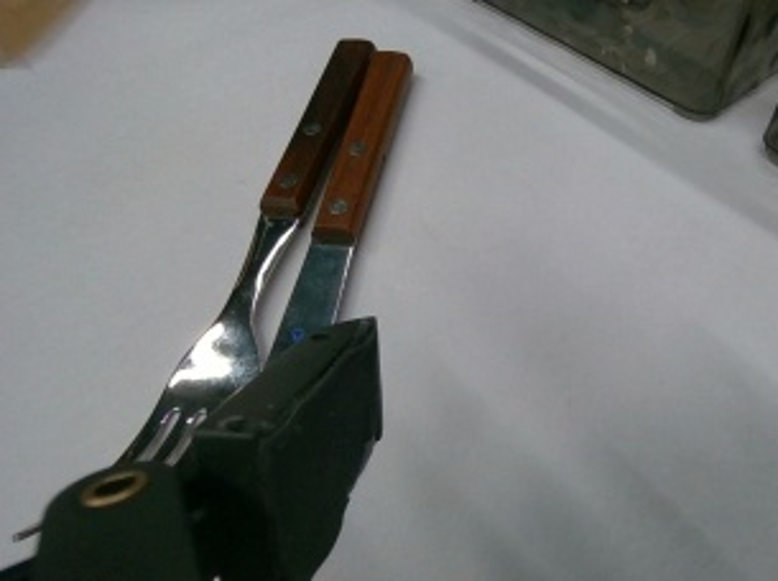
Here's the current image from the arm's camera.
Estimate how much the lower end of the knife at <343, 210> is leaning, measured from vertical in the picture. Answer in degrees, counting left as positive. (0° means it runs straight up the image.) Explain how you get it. Ends: lower <289, 366>; upper <399, 52>
Result: 19
